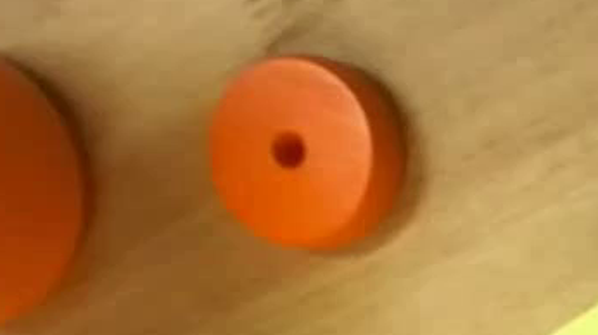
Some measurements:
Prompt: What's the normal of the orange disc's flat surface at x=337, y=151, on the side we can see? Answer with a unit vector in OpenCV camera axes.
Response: [-0.58, -0.03, -0.82]

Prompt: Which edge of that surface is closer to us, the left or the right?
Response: The right edge.

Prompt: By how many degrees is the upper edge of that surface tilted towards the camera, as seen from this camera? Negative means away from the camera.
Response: -3

